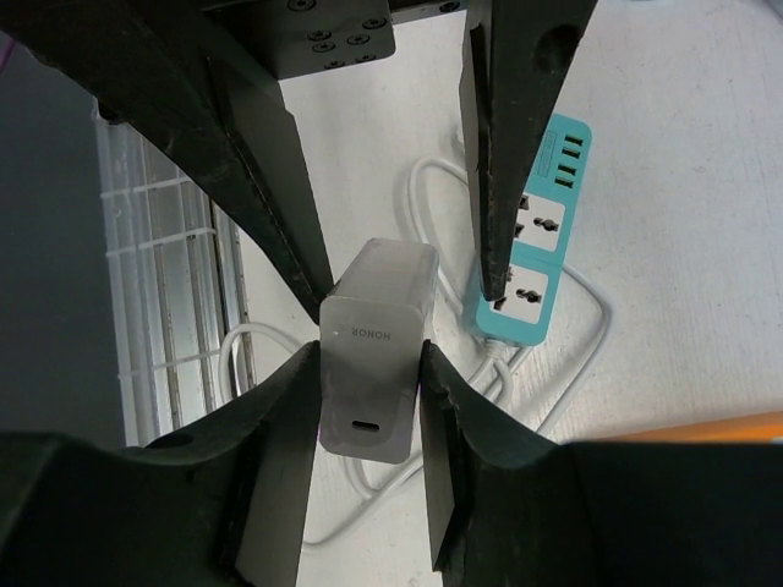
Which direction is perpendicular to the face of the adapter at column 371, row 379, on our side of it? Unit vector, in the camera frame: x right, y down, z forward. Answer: x=-0.14, y=0.36, z=-0.92
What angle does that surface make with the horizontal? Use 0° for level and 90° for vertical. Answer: 26 deg.
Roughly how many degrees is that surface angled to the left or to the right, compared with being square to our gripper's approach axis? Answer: Left by 9 deg.
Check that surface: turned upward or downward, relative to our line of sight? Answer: Down.
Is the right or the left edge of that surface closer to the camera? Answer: Right.
